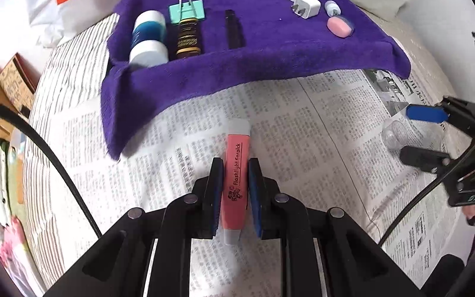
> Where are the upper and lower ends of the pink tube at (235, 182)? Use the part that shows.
(239, 118) and (231, 244)
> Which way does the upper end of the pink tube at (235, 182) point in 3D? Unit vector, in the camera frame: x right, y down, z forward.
(0.06, -0.96, 0.26)
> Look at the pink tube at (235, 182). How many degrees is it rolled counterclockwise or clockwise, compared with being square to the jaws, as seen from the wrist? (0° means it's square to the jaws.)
5 degrees clockwise
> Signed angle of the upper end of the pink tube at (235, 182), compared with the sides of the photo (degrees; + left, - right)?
-4
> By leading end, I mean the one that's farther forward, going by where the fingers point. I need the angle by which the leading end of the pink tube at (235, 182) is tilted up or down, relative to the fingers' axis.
50 degrees up
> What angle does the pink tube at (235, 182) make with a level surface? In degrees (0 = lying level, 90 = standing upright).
3 degrees
